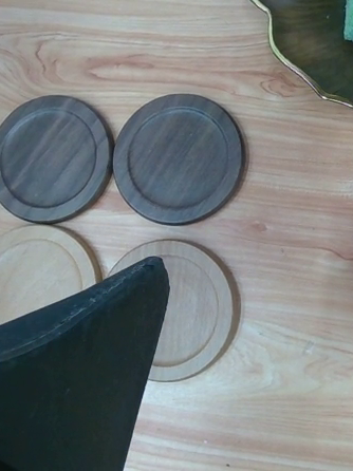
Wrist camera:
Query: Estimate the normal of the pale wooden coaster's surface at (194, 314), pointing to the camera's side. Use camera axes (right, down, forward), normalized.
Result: x=-0.38, y=-0.08, z=-0.92
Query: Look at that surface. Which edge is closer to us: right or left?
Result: Right.
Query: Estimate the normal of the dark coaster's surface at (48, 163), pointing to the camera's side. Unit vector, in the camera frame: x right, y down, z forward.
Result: x=-0.33, y=-0.11, z=-0.94
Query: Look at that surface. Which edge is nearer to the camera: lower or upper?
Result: Lower.
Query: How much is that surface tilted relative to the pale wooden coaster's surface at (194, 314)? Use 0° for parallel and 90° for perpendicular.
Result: 3°.
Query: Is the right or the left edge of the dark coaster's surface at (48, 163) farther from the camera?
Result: Left.
